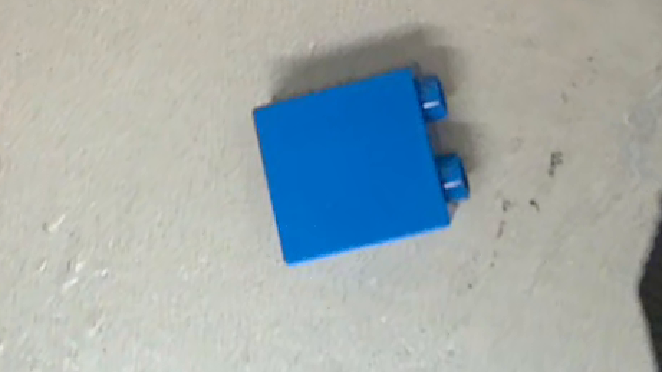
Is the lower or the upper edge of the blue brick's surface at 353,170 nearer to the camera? the upper edge
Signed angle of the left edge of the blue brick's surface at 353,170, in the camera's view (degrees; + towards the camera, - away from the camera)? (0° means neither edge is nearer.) -11
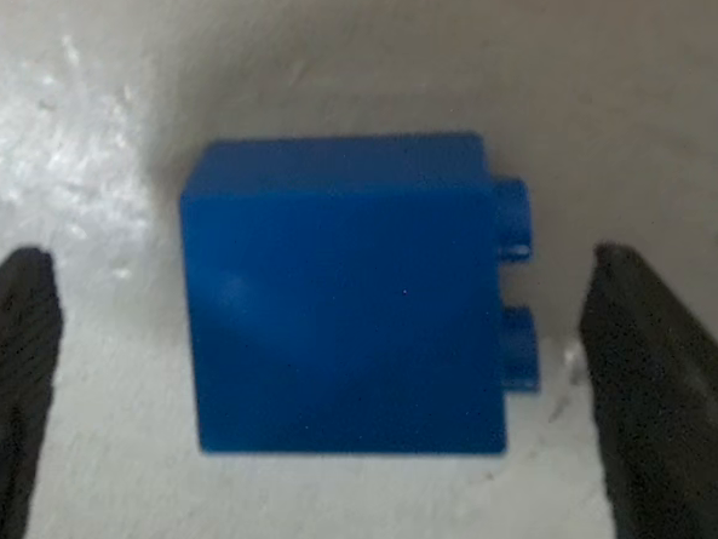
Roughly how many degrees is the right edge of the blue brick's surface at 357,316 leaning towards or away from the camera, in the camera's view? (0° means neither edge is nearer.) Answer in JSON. {"direction": "towards", "degrees": 4}
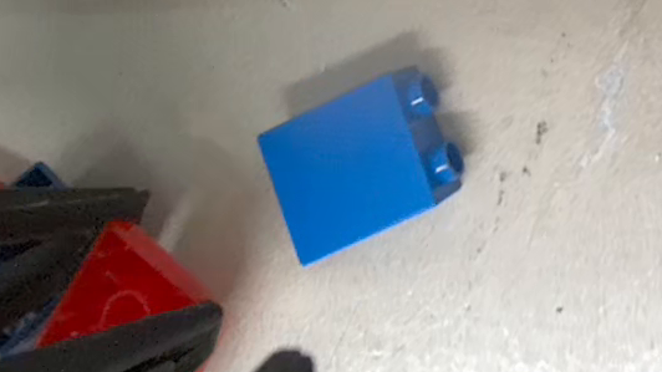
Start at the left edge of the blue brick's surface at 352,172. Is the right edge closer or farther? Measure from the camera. closer
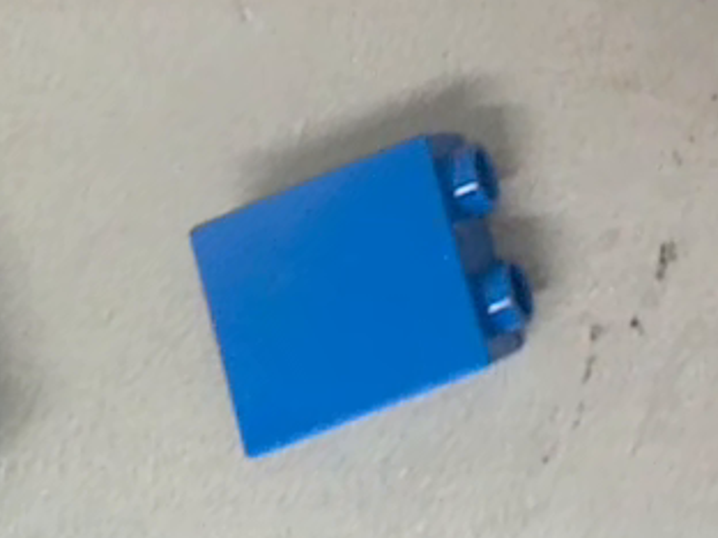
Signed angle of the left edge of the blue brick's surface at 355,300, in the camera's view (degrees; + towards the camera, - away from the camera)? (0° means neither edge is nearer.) -23
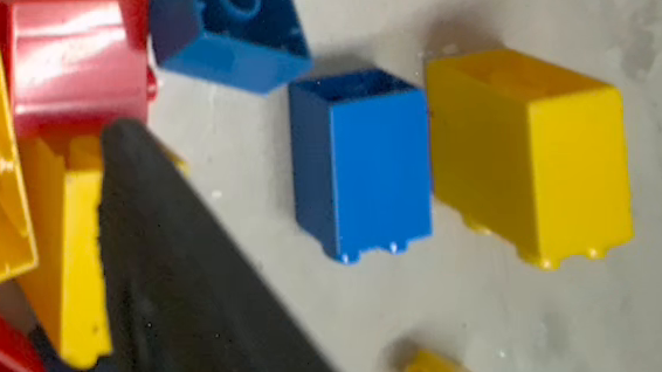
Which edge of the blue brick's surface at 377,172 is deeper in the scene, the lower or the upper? the lower edge
